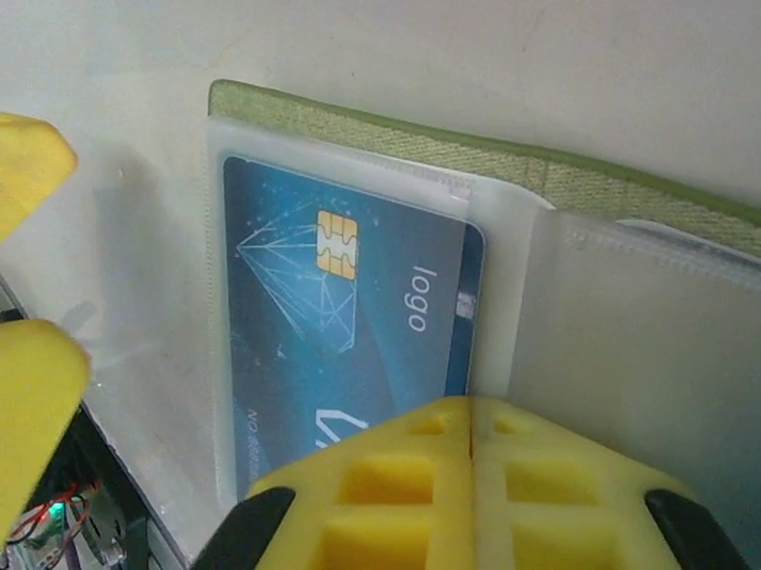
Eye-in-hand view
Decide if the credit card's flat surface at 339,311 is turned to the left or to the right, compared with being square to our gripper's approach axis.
to the left
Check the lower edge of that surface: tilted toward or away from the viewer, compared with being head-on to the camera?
away from the viewer
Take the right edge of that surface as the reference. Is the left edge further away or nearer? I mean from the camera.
further away
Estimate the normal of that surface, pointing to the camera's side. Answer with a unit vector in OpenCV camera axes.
(-0.68, 0.28, -0.68)
